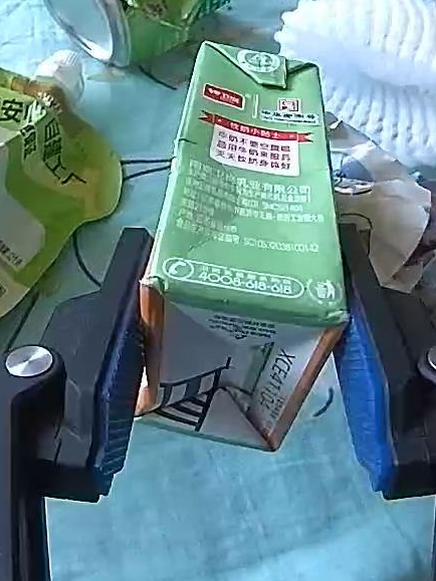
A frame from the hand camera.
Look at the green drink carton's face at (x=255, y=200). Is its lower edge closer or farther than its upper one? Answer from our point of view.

Closer

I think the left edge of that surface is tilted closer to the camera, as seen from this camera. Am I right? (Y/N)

Y

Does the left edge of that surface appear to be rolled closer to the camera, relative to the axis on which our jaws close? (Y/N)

Y

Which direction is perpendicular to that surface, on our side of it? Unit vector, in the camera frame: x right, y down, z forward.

(0.20, -0.54, -0.82)

